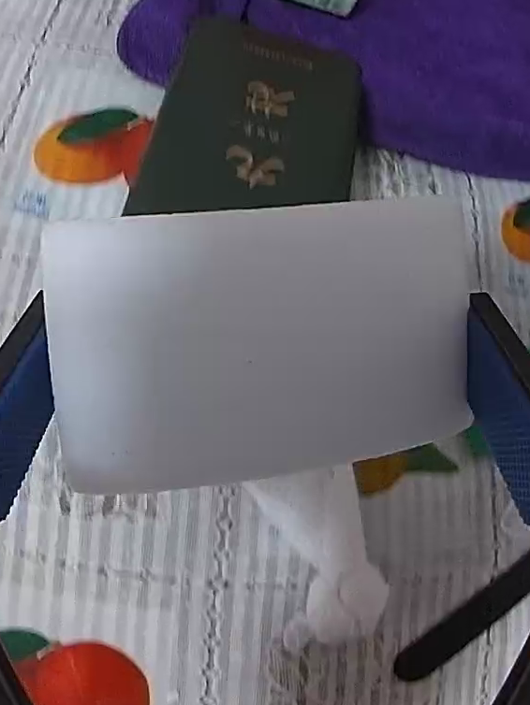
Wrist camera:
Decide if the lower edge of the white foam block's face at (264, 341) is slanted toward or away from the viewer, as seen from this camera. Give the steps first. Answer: Normal (right, down, forward): x=0.19, y=0.17, z=-0.97
Result: Away.
